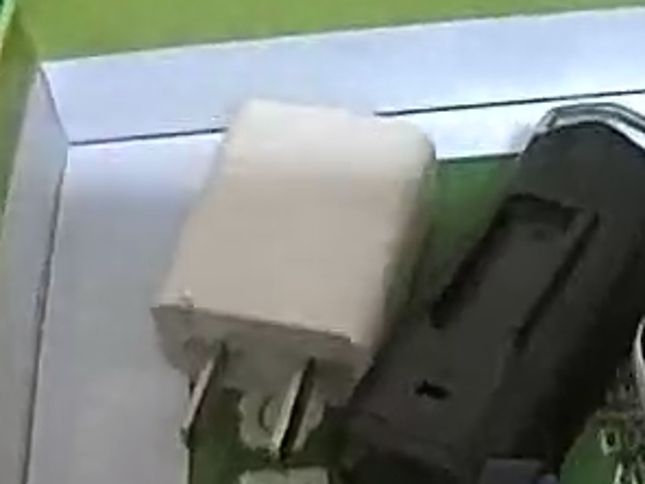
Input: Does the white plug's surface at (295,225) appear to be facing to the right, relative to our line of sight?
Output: no
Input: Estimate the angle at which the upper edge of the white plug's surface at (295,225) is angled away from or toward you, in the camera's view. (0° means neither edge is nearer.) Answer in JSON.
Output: {"direction": "away", "degrees": 39}
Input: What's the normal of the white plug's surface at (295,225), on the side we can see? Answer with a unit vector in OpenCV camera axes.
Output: x=-0.10, y=-0.61, z=-0.78
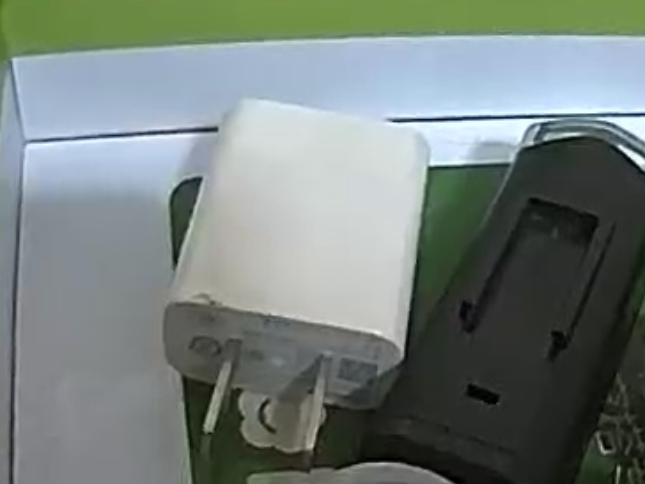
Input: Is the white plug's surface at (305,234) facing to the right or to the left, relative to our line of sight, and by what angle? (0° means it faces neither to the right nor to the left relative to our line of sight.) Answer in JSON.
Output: {"direction": "right", "degrees": 7}
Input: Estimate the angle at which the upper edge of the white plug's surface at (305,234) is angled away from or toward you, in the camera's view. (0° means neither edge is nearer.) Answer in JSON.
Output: {"direction": "away", "degrees": 39}
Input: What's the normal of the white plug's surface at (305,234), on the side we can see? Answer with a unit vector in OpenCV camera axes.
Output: x=0.11, y=-0.63, z=-0.77
